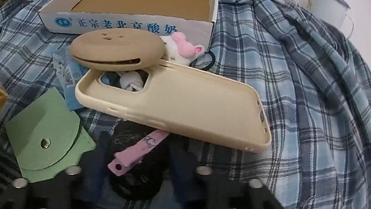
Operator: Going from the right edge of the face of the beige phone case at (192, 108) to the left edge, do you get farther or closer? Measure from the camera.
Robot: closer
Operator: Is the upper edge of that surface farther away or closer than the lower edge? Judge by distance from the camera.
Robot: farther away
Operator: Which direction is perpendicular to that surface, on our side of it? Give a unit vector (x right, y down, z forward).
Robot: [0.29, -0.68, -0.67]
